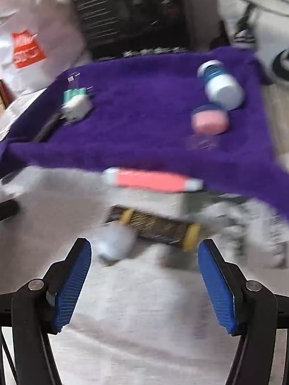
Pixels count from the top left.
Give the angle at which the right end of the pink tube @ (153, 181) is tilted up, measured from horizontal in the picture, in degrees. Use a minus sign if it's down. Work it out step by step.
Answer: Ends: right (202, 187); left (104, 175)
Result: -7
